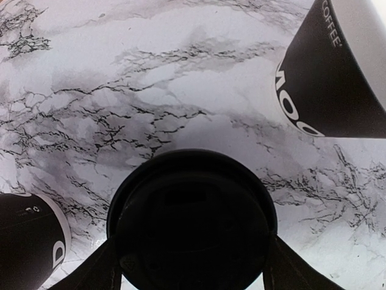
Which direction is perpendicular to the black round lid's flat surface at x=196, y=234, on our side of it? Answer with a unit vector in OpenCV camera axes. (0.00, -0.05, -1.00)
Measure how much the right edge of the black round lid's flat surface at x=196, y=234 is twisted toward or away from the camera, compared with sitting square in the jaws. toward by 1 degree
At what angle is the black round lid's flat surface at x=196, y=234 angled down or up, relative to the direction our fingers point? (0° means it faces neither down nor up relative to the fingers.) up by 30 degrees
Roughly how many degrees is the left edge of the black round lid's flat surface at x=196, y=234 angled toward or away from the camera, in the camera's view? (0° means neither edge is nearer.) toward by 1 degree
